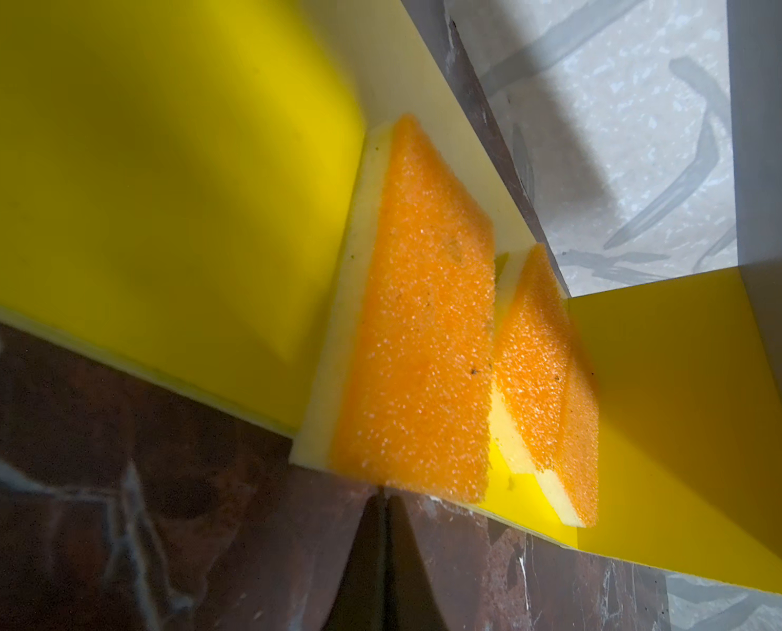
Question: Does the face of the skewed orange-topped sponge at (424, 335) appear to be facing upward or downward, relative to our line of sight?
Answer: up

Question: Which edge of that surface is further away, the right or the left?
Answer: right

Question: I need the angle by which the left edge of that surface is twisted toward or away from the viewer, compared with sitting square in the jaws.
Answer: toward by 42°

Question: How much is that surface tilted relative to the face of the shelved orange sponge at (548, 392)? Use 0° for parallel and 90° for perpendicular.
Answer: 5°

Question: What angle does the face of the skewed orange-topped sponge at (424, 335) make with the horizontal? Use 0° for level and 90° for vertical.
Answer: 6°

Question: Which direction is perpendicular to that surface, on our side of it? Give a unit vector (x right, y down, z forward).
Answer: x=0.69, y=-0.20, z=-0.70

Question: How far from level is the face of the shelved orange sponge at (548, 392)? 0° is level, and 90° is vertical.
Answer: 2°

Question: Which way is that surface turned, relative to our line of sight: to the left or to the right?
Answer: right

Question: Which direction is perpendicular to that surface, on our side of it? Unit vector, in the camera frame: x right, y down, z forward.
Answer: x=0.74, y=-0.16, z=-0.65

